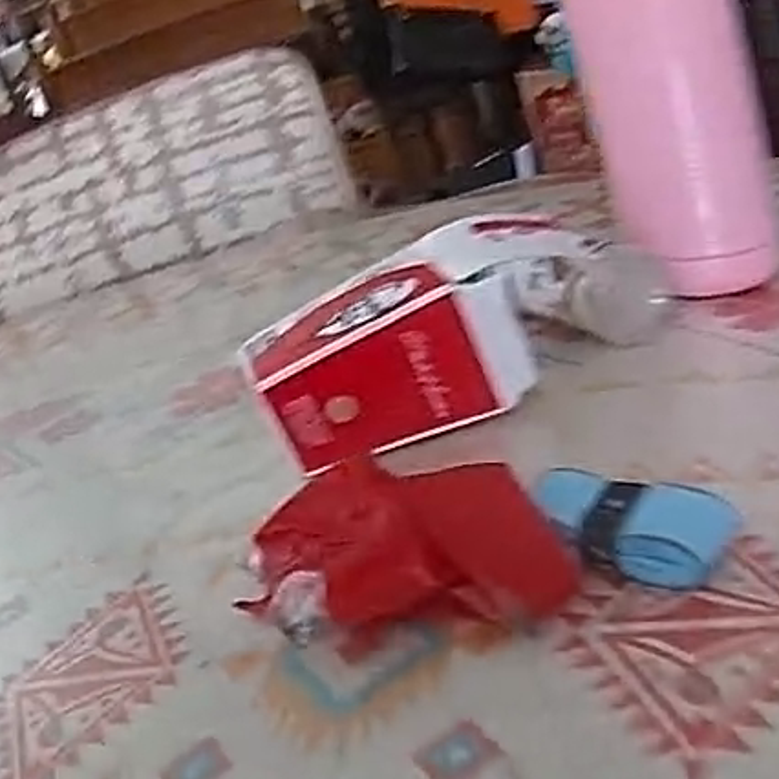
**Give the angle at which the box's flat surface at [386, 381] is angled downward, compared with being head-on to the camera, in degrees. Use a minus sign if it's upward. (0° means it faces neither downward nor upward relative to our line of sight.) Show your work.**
Normal (right, down, forward): [0.15, 0.41, -0.90]
Result: 24

